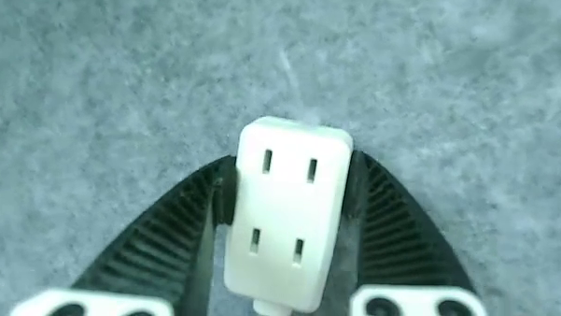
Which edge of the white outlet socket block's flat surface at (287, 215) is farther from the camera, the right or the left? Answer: Left
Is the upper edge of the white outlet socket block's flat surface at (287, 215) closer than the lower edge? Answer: Yep
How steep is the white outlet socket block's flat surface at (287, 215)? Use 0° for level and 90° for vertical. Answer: 7 degrees
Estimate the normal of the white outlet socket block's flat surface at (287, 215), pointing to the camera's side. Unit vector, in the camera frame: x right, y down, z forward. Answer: (-0.29, 0.20, -0.94)
